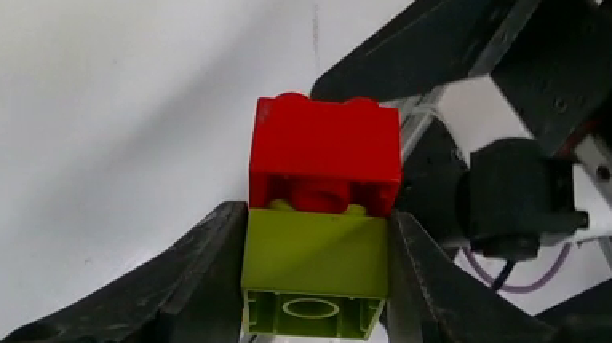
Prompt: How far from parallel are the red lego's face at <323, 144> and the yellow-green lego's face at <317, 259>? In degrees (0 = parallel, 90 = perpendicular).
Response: 14°

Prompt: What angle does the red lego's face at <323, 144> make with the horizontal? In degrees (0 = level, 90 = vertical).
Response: 44°

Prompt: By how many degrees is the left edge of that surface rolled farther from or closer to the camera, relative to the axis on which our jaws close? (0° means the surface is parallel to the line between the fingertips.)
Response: Closer to the camera by 6°

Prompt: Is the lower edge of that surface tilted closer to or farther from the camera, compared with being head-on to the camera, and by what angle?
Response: Closer to the camera by 32°

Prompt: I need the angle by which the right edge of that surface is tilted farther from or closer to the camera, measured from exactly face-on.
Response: Farther from the camera by 5°

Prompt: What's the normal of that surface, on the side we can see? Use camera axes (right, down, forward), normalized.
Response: [0.05, -0.50, -0.87]

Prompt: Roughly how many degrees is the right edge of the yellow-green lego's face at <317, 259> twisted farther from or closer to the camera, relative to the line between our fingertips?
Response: Farther from the camera by 5°

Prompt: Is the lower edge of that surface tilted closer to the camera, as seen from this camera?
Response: Yes

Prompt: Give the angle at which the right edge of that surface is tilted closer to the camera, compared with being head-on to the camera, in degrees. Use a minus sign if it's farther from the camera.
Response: -3

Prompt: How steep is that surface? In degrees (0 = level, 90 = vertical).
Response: 42°

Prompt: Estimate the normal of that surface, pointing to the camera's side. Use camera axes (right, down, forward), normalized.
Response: [0.03, -0.28, -0.96]

